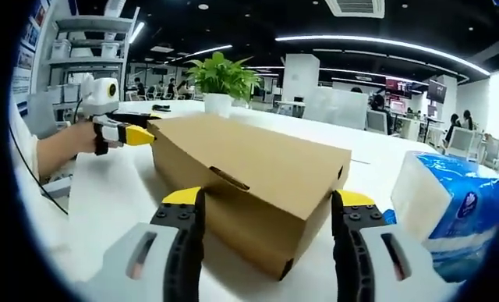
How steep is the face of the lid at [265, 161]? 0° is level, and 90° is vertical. 4 degrees
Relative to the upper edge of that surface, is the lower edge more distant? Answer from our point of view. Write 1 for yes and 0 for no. 0
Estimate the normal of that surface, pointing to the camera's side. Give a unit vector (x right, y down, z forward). x=0.02, y=-0.92, z=-0.40
